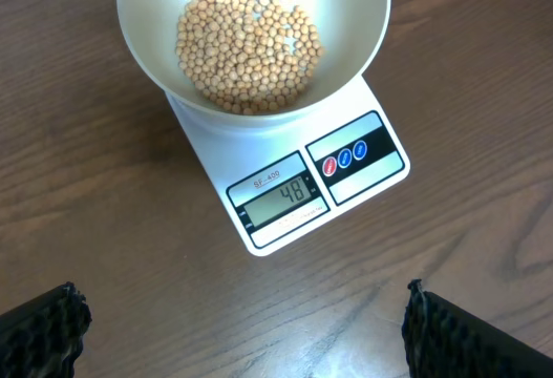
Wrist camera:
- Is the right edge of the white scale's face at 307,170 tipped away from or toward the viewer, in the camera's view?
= away from the viewer
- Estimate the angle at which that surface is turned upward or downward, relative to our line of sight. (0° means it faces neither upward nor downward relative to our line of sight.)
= upward by 8 degrees
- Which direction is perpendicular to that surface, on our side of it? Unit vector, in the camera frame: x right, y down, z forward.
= (0.13, -0.08, -0.99)
